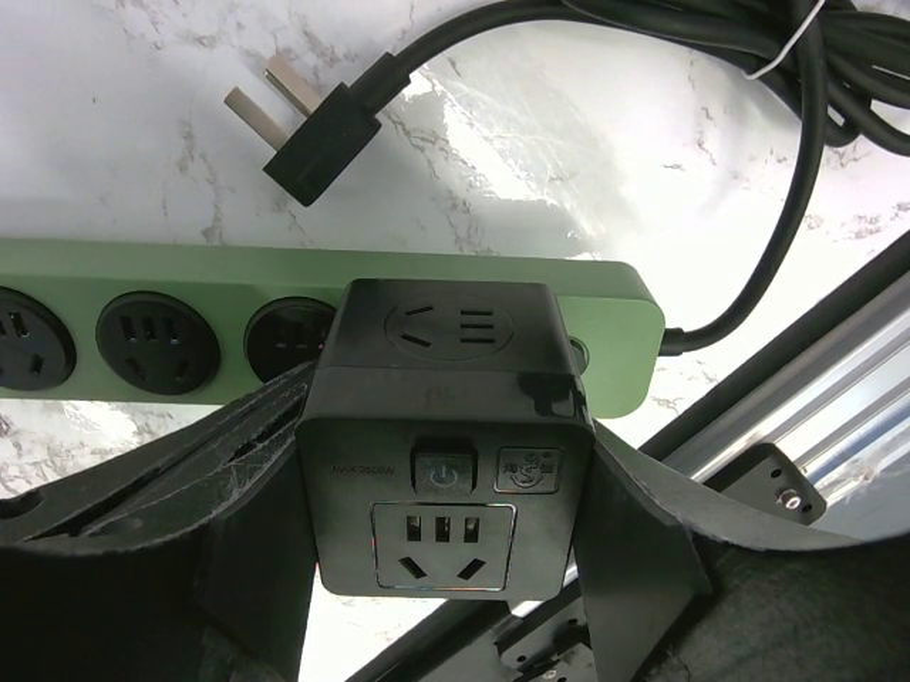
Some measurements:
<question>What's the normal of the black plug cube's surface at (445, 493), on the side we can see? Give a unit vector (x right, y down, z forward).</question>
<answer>[0.02, 0.48, -0.88]</answer>
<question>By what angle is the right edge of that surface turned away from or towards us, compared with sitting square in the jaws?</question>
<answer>0°</answer>
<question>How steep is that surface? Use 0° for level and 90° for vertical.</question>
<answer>8°</answer>
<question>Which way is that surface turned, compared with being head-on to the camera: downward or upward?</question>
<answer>Down</answer>
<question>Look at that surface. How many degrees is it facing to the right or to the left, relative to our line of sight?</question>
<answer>0°</answer>
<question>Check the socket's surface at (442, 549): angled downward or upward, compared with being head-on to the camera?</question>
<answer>Down</answer>
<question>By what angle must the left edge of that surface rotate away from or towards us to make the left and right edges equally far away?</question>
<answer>0°</answer>
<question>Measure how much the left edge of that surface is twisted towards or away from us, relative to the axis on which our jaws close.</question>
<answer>0°</answer>
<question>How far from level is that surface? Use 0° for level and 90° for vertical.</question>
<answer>8°</answer>
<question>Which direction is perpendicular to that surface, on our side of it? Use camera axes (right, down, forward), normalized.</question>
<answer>[0.02, 0.50, -0.87]</answer>
